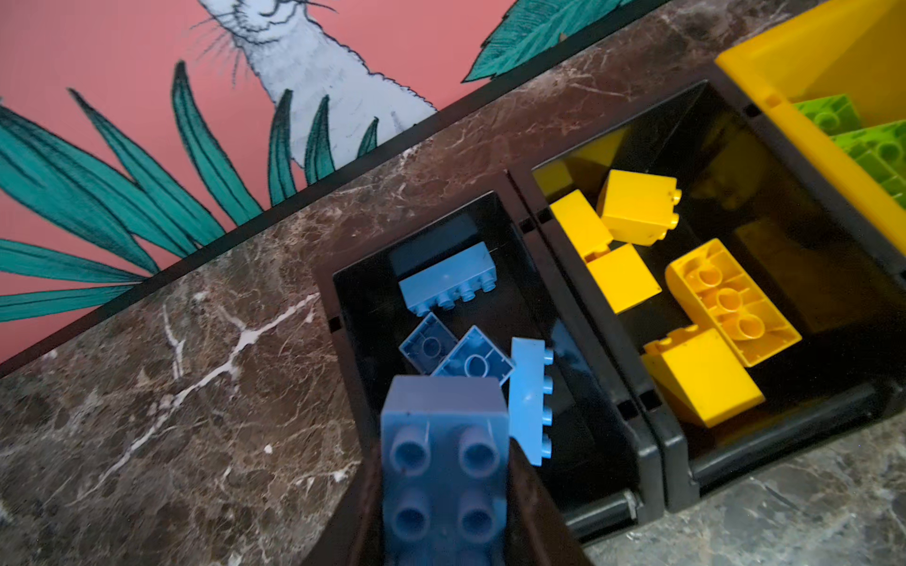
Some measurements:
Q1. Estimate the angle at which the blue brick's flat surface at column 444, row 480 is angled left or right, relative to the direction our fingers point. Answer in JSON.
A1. {"direction": "left", "degrees": 1}

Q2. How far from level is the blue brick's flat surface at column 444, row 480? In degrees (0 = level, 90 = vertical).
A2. 19 degrees

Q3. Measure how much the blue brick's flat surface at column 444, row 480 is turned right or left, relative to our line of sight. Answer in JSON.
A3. {"direction": "none", "degrees": 0}

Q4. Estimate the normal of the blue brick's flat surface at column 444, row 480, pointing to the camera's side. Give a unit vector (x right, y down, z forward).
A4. (0.02, 0.00, -1.00)

